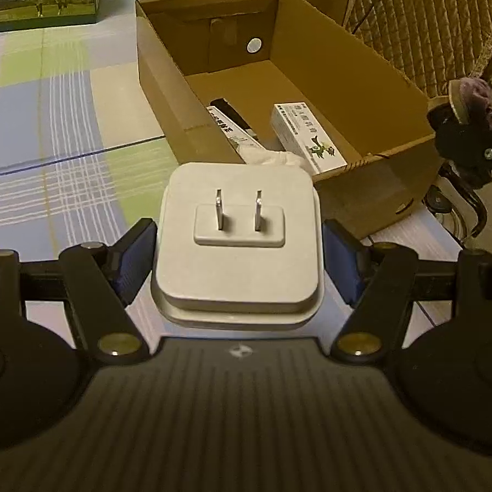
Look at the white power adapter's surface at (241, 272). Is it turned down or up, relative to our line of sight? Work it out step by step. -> Normal (right, down, forward): x=0.00, y=-0.49, z=-0.87
Result: Up.
